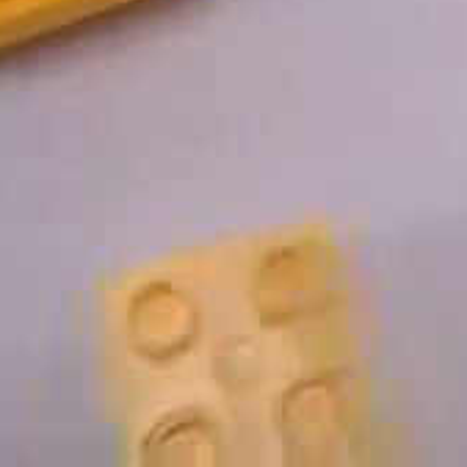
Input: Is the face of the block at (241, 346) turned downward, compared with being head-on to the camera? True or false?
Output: false
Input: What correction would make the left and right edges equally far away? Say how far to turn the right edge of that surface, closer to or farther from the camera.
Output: turn it closer to the camera by 2°
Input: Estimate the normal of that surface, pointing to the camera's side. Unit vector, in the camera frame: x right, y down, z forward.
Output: [0.02, -0.33, -0.95]
